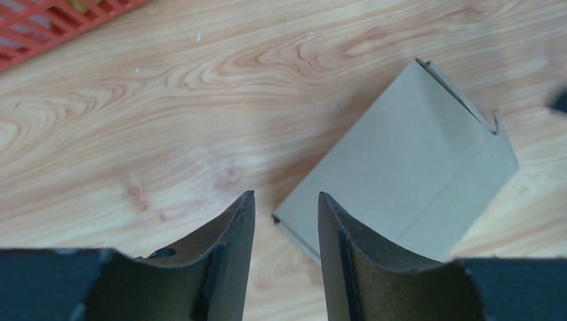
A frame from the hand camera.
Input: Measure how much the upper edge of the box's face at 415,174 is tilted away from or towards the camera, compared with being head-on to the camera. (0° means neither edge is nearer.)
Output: Towards by 4 degrees.
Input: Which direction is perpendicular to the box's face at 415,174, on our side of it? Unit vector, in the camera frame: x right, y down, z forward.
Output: [0.03, 0.02, -1.00]
